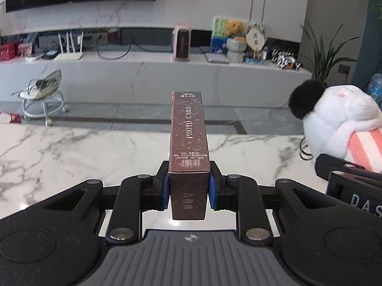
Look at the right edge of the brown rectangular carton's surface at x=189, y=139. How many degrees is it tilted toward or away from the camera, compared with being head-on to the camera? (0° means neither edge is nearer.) Toward by 1°.
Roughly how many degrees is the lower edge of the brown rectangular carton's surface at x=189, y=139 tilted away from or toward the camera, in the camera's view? Toward by 45°.
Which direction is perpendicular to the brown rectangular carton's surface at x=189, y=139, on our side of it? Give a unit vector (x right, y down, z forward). (-0.01, -0.70, -0.71)
